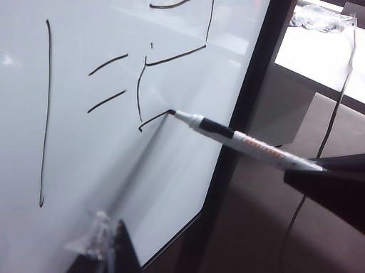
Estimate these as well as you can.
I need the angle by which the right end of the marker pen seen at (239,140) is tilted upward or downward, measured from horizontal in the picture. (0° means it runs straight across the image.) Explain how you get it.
Ends: right (321,177); left (169,110)
Result: down by 24°
